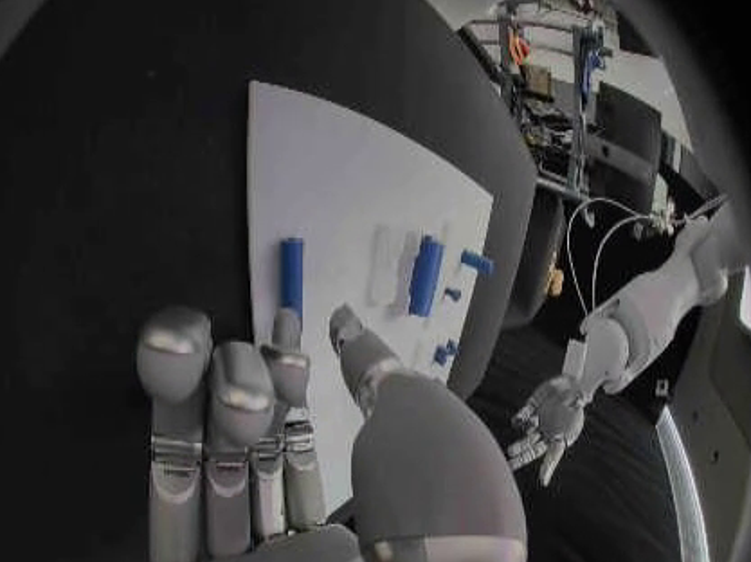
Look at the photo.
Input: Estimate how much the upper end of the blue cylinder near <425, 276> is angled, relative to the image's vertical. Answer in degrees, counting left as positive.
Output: -12
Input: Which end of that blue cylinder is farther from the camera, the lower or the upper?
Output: lower
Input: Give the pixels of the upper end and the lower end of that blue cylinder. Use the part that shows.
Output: <433, 237> and <416, 315>
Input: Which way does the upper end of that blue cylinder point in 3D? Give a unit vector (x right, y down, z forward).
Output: (0.19, -0.94, -0.27)
